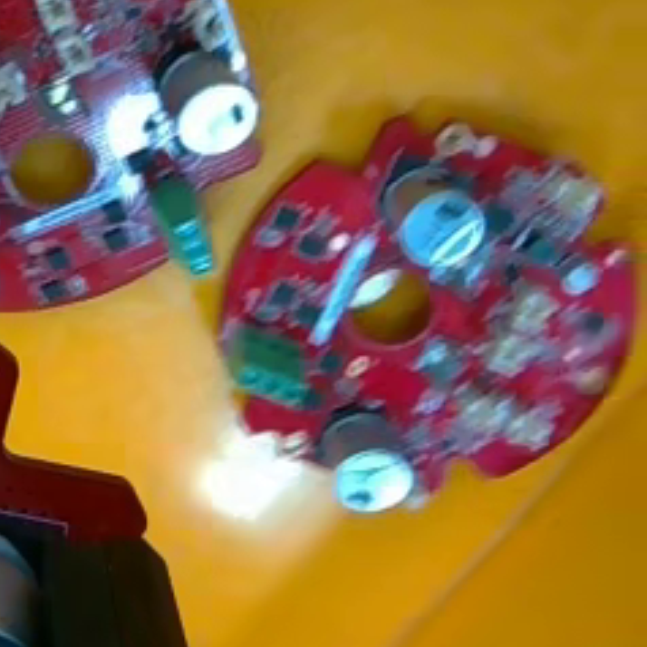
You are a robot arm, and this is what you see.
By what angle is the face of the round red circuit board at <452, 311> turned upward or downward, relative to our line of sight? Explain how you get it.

Normal (right, down, forward): x=0.15, y=0.48, z=-0.86
Result: Down by 29 deg.

